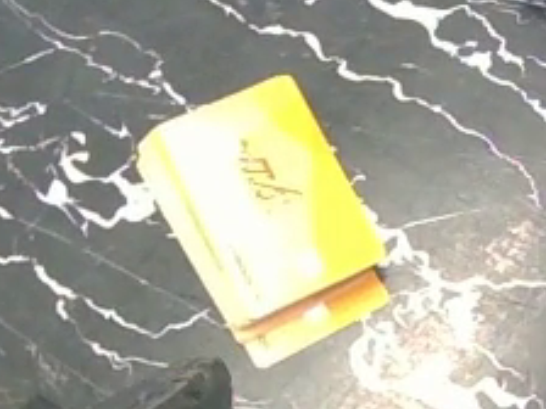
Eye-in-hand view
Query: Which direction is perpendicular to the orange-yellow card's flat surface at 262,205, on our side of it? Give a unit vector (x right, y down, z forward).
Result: x=-0.12, y=-0.41, z=-0.90
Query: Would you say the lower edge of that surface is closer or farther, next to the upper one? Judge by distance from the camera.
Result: closer
